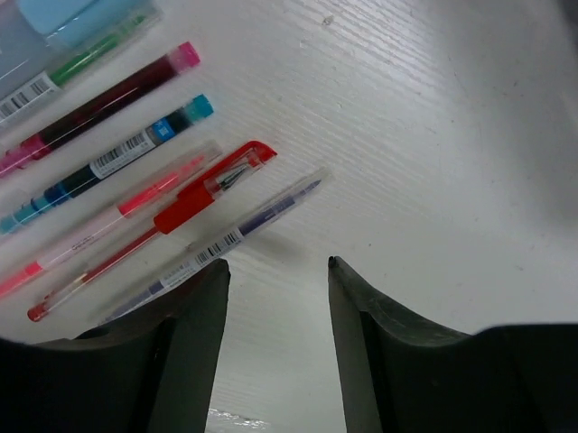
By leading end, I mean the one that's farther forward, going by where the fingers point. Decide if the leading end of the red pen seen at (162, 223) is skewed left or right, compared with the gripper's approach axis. right
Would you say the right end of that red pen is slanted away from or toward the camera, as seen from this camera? toward the camera
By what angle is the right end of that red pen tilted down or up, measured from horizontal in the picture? 37° up
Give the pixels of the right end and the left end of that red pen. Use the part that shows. (269, 143) and (32, 321)
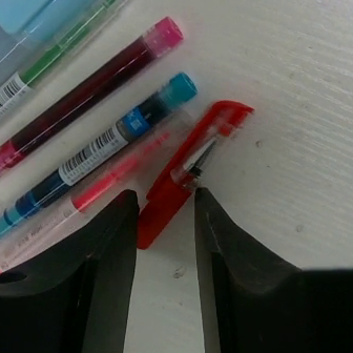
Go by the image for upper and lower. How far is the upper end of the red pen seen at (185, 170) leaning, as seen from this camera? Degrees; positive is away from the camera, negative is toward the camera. -20
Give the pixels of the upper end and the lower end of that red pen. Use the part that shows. (236, 97) and (133, 243)
